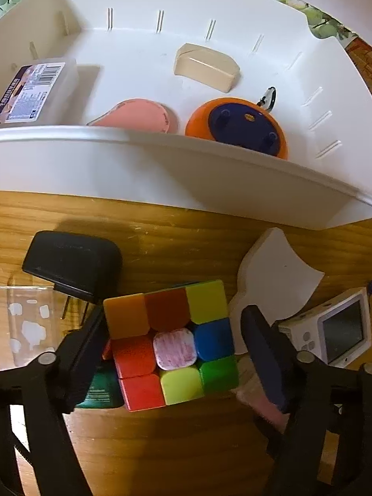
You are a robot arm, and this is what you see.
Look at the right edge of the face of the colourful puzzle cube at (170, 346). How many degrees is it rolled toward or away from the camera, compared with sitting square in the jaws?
6° away from the camera

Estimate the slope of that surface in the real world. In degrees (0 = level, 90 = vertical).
1°

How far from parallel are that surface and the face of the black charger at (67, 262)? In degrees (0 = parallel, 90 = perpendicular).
6°

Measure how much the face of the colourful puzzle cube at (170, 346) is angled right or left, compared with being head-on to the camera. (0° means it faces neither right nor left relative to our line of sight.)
6° right

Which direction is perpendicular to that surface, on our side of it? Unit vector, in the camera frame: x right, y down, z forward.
[0.17, -0.18, -0.97]

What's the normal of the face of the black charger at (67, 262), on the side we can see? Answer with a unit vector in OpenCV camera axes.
[0.17, -0.28, -0.94]

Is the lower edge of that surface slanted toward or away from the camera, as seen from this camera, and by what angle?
14° toward the camera

